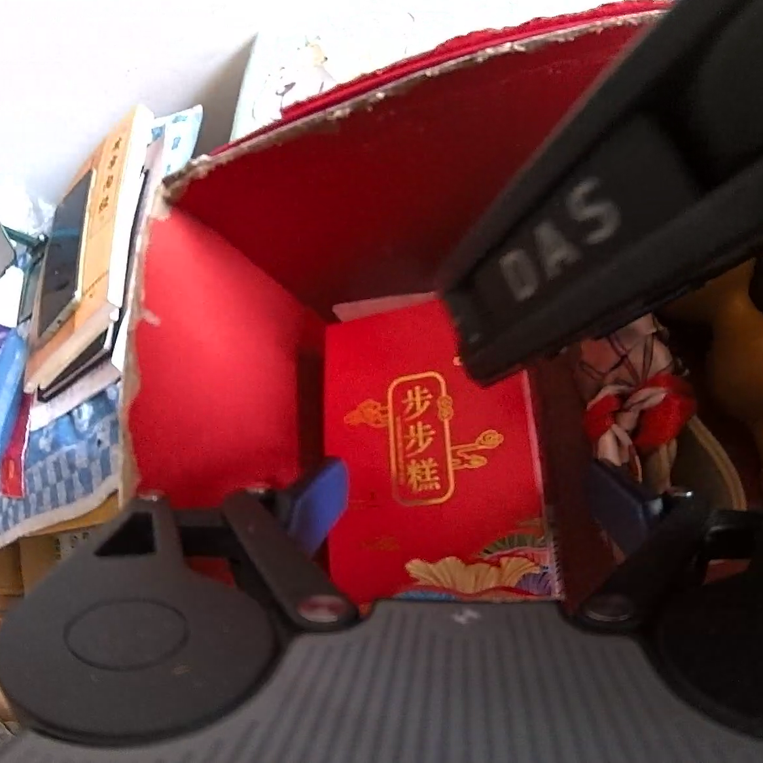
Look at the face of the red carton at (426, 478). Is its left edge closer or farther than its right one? Farther
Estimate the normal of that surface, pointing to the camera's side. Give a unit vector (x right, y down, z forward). x=-0.41, y=-0.27, z=-0.87
